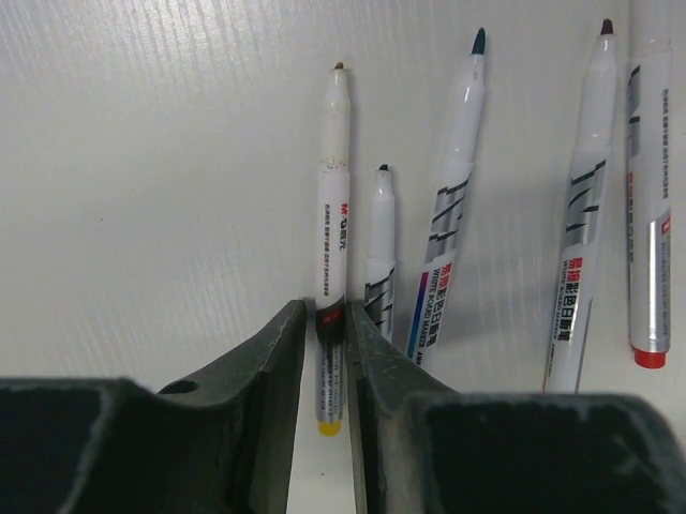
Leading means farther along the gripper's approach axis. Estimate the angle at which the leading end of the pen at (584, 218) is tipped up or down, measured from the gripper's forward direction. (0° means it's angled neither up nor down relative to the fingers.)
Up by 57 deg.
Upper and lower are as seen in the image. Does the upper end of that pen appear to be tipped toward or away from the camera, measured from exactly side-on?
Toward the camera.
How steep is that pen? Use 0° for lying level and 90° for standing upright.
3 deg.
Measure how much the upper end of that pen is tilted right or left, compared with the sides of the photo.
Right by 7 deg.
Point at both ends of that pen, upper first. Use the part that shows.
(609, 19) and (561, 395)
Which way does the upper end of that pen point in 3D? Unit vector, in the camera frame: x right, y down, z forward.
[-0.04, -0.96, -0.28]
